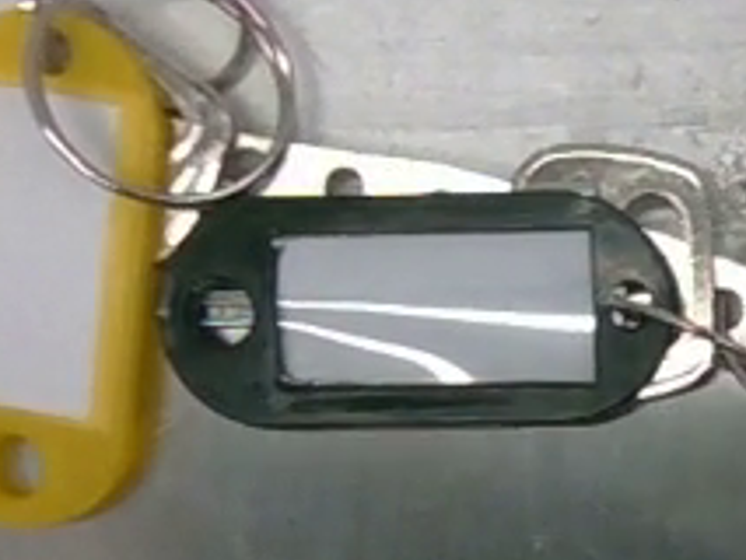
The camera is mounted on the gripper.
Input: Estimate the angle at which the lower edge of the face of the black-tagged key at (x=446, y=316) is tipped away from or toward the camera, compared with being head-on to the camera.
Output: Toward by 5 deg.
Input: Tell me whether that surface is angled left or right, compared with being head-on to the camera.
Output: Left.
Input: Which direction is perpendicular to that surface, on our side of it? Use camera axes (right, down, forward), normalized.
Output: [-0.24, -0.11, -0.96]
